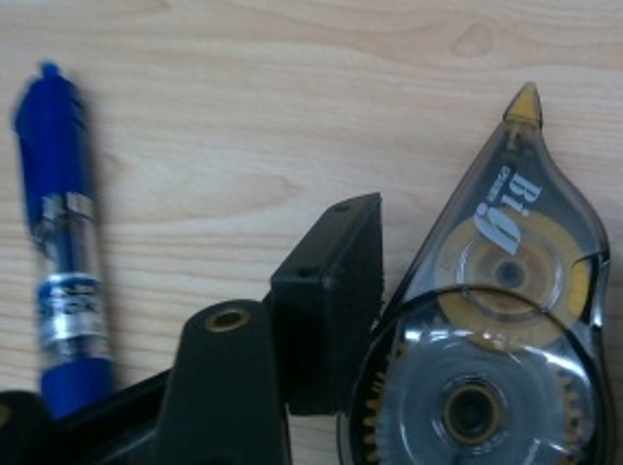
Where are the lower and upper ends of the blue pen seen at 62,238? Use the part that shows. 78,412 and 45,63
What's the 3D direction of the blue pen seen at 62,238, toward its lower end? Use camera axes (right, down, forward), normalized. [0.30, 0.81, -0.51]
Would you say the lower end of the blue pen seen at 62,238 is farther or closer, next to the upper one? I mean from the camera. Closer.
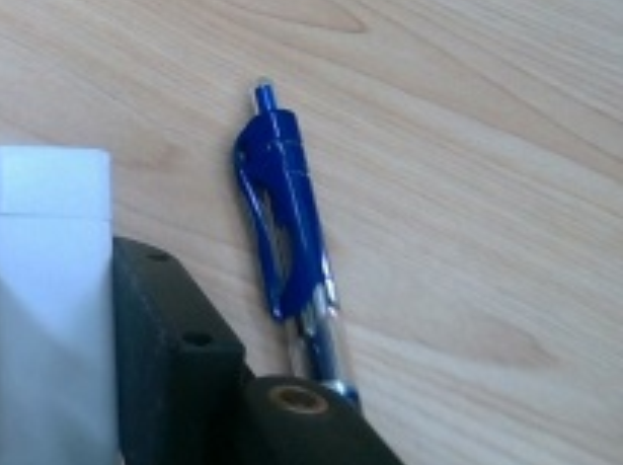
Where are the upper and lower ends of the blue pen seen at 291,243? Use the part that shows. 253,83 and 329,408
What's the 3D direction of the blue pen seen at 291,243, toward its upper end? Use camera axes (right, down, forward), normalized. [-0.22, -0.94, 0.25]
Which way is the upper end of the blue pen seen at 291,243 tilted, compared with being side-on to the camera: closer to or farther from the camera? Farther.
